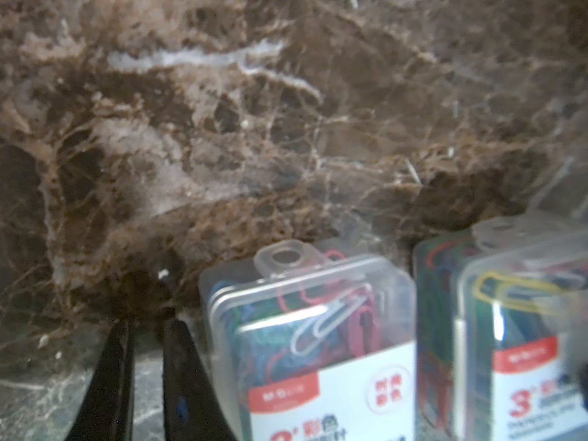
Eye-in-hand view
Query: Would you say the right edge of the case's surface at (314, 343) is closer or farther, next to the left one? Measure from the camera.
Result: farther
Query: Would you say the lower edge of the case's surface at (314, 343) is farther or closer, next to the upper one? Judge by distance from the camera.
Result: farther
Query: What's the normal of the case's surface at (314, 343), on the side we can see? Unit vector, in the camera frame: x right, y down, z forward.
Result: [0.50, 0.11, -0.86]
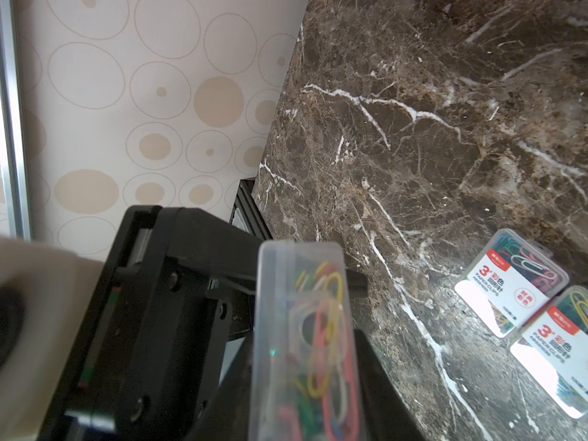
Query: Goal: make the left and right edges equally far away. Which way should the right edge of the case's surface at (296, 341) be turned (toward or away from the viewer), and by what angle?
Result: 0°
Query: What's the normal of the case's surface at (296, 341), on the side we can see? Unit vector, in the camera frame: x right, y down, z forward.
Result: [-0.01, -0.44, -0.90]
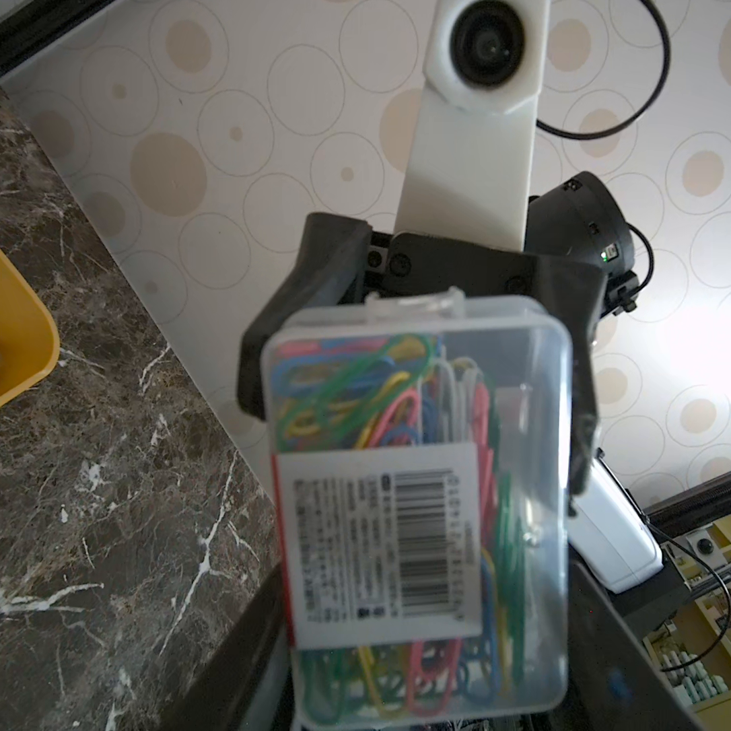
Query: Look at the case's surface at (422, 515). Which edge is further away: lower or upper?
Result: the lower edge
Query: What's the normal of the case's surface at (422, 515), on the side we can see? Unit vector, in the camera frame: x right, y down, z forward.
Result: [-0.10, 0.17, -0.98]
